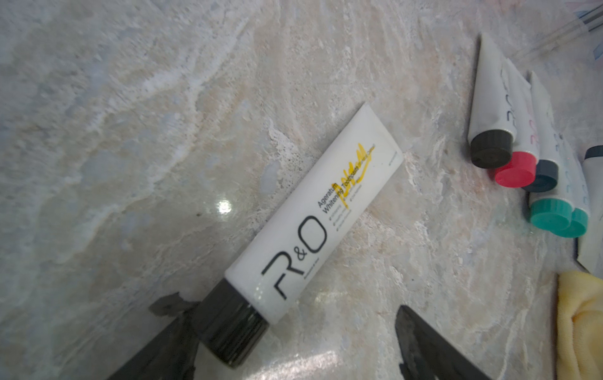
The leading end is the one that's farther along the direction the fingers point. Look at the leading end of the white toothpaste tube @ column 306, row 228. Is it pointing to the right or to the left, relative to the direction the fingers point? to the right
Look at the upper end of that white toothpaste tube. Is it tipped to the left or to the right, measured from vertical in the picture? to the right
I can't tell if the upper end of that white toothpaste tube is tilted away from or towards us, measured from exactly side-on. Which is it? away from us
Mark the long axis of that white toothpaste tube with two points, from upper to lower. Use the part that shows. column 388, row 121 and column 211, row 352
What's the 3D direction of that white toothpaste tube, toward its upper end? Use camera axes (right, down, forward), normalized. x=0.62, y=-0.67, z=0.41
